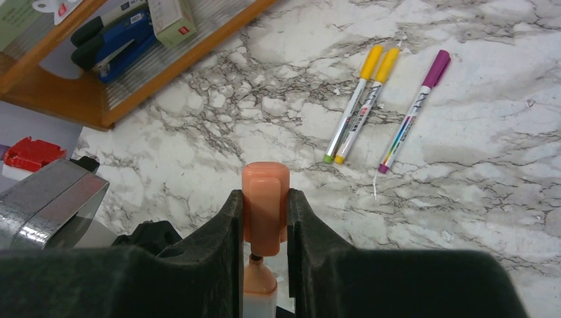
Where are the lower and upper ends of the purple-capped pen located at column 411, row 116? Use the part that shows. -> column 380, row 172 and column 447, row 51
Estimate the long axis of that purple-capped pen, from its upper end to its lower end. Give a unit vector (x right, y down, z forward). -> [-0.49, 0.87, 0.00]
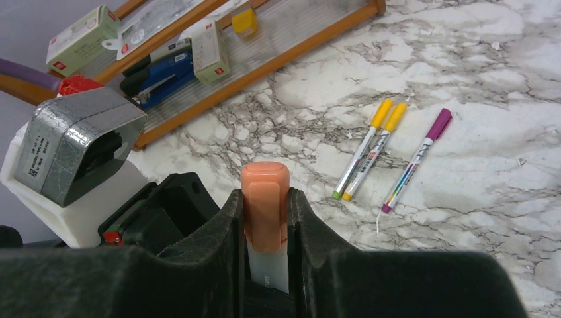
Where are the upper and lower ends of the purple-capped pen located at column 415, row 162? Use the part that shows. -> column 449, row 110 and column 383, row 211
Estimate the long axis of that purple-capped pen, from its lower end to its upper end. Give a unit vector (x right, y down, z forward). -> [0.57, -0.81, 0.09]
